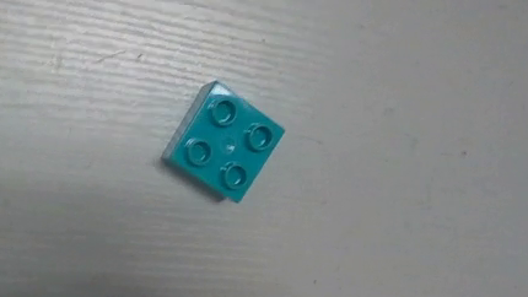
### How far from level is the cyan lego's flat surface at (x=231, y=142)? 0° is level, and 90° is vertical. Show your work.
Normal (right, down, forward): x=0.34, y=0.03, z=-0.94
Up: x=0.33, y=0.02, z=-0.94
Result: 0°

